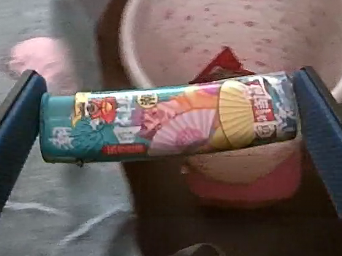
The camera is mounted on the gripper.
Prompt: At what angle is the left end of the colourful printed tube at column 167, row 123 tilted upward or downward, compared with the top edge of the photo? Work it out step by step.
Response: Ends: left column 39, row 132; right column 295, row 102
Result: 7° downward

